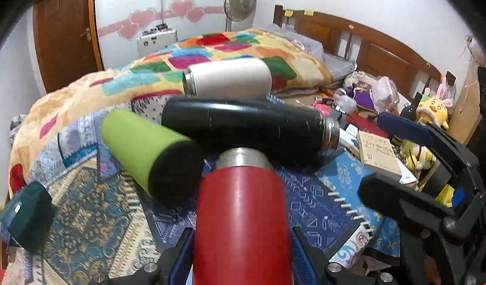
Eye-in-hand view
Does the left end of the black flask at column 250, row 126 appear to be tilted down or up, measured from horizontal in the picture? Up.
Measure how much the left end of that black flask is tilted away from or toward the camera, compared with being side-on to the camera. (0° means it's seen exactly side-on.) Away by 5 deg.
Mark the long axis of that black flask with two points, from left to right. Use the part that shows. column 161, row 116 and column 337, row 145
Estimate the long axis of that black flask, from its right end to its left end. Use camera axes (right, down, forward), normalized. x=-0.98, y=-0.16, z=0.10
